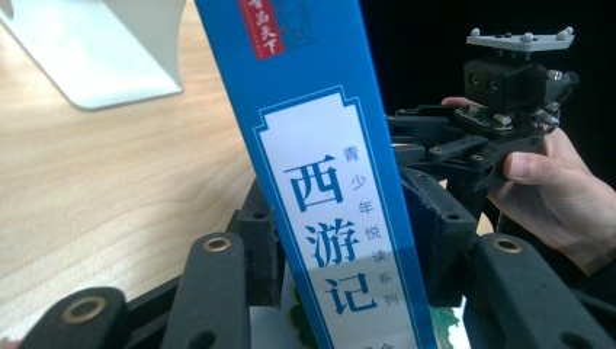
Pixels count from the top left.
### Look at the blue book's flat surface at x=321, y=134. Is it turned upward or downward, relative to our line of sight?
down

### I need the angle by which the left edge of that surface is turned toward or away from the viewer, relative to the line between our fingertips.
3° away

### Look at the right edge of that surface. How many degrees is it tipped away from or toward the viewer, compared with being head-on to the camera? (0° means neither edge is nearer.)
1° toward

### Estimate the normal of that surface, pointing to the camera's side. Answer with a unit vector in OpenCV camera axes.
x=-0.05, y=0.28, z=-0.96

